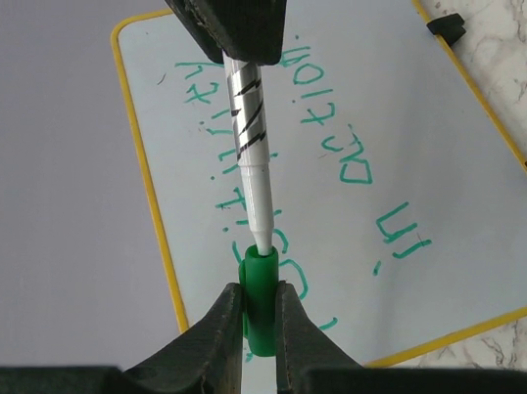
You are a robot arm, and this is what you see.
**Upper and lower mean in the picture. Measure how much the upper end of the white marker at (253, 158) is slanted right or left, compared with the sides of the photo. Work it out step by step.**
Ends: upper (240, 53); lower (265, 255)
Result: 7 degrees left

